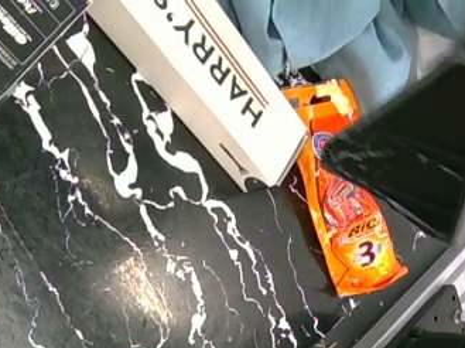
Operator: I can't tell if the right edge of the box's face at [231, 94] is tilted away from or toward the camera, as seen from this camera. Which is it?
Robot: away
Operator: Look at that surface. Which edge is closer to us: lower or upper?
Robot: lower
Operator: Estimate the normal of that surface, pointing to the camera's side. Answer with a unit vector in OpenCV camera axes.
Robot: x=0.62, y=-0.20, z=-0.76
